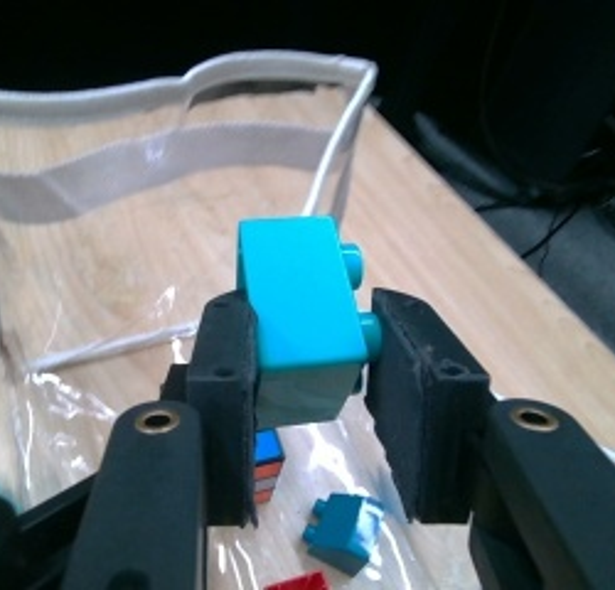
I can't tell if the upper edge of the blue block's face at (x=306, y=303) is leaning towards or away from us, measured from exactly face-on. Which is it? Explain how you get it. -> Normal (right, down, forward): x=0.11, y=-0.50, z=-0.86
Result: Away from us.
